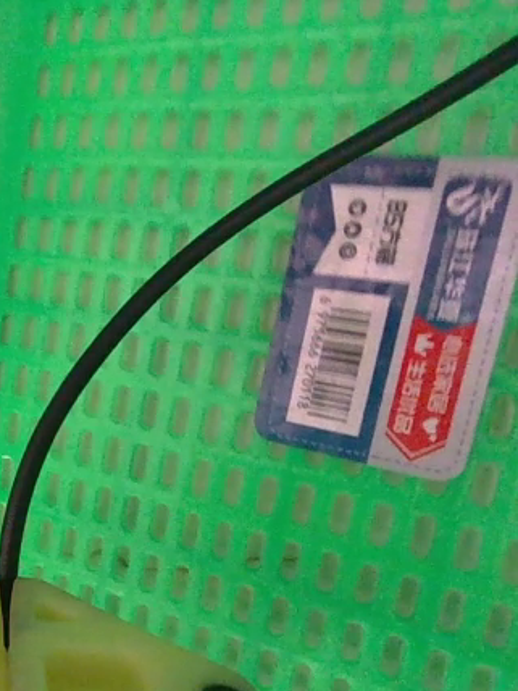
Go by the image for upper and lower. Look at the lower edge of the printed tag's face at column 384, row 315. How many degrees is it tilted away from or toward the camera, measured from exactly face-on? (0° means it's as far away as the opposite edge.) toward by 2°
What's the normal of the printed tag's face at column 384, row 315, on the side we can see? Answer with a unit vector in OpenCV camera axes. (-0.16, 0.00, -0.99)
